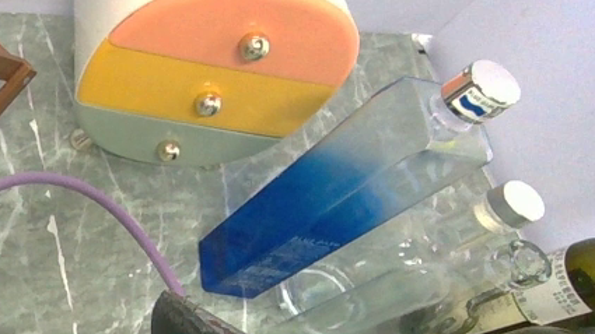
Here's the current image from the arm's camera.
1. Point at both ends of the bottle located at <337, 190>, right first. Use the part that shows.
<507, 72> and <201, 284>
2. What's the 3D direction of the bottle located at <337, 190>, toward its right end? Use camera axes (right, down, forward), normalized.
x=0.58, y=-0.51, z=-0.63
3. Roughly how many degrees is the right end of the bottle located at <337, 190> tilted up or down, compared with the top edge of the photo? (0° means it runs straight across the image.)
35° up.
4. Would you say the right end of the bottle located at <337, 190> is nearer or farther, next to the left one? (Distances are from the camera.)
Nearer.
